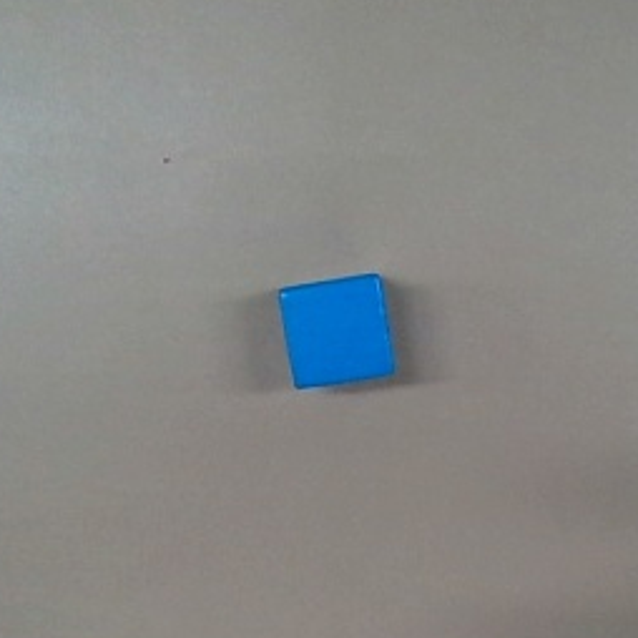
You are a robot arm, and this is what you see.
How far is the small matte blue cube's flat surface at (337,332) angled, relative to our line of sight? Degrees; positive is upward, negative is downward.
-2
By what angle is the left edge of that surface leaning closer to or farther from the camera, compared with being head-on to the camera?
Farther by 1 degree
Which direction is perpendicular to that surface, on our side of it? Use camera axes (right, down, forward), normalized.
[-0.04, 0.03, -1.00]
